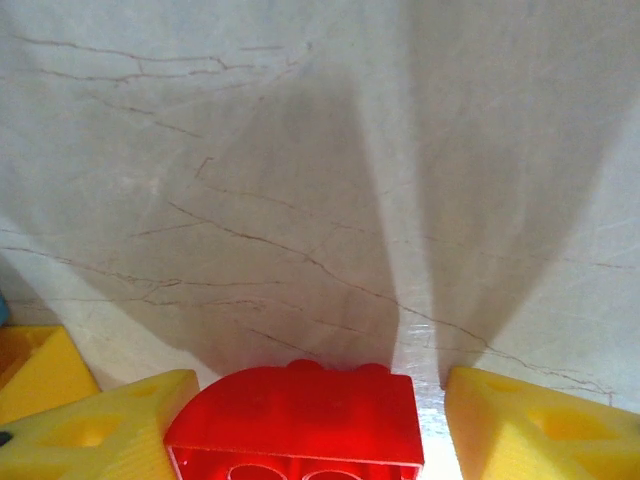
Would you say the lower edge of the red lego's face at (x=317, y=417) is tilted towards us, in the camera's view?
Yes.
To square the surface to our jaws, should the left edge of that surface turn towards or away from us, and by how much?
0 deg.
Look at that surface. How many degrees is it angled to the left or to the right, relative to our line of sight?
Left by 2 deg.
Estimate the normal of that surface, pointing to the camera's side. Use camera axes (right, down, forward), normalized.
[-0.02, -0.91, -0.41]
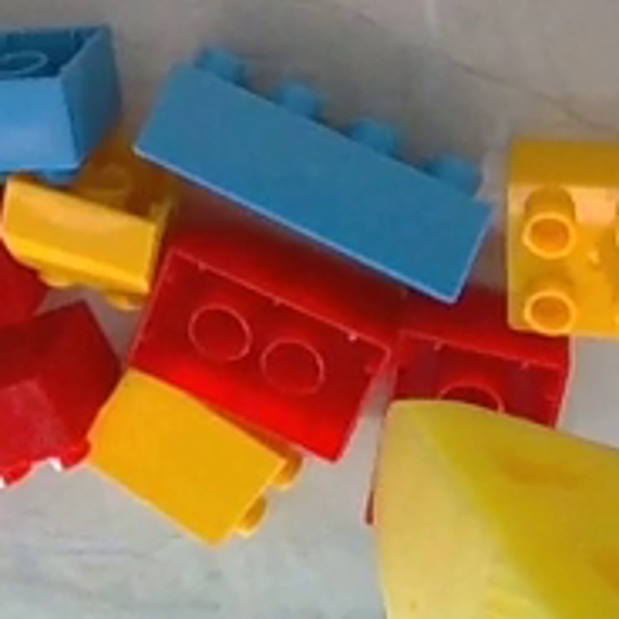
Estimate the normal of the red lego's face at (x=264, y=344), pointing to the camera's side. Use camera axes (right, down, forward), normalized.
[-0.18, 0.46, -0.87]
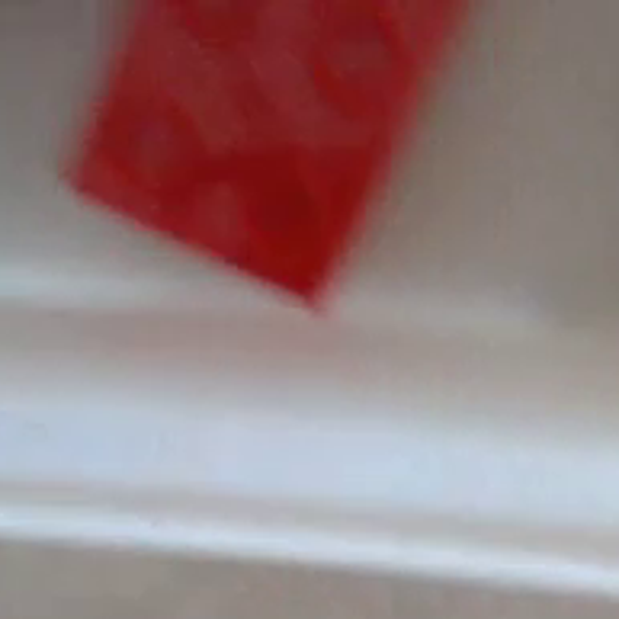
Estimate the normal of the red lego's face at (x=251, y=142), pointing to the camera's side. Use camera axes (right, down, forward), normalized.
[-0.13, -0.01, -0.99]
